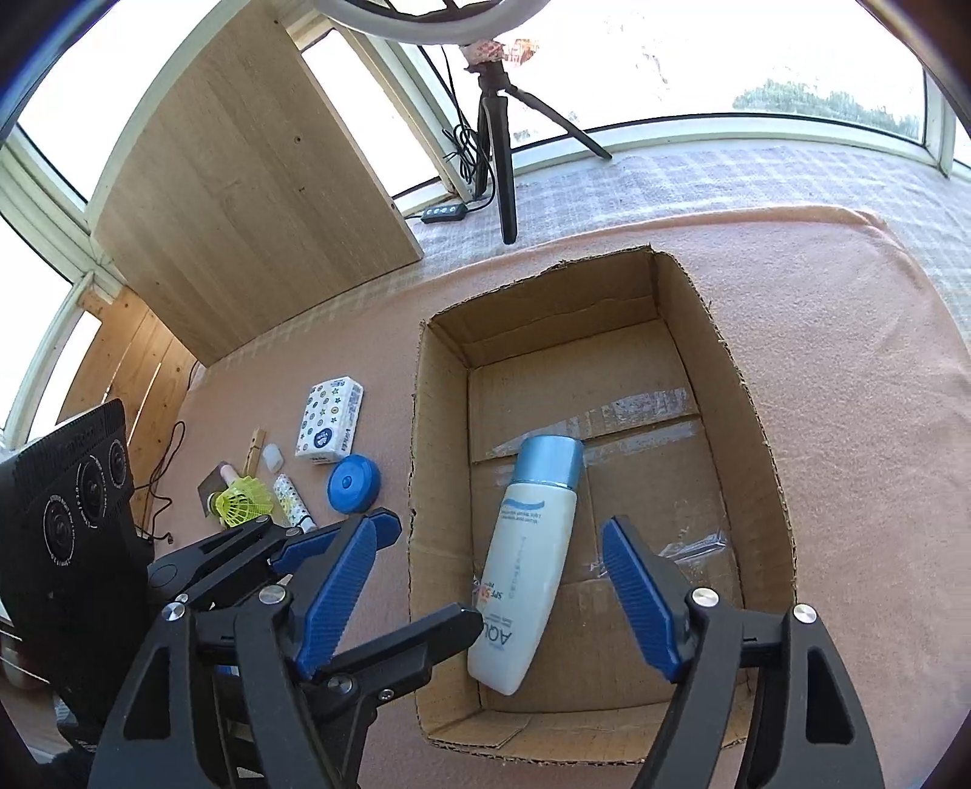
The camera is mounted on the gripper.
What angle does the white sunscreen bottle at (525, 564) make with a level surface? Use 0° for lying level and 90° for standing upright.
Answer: 0°
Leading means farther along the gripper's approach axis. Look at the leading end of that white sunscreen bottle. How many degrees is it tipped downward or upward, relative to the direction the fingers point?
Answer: up by 53°
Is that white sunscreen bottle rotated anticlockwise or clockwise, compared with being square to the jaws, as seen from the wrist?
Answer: clockwise
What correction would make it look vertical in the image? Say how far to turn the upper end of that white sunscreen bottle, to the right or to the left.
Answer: turn it left by 15°
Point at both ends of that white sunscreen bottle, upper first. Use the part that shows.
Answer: (557, 434) and (488, 690)
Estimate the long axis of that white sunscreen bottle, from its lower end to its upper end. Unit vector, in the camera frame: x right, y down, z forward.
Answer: (0.27, -0.87, 0.42)
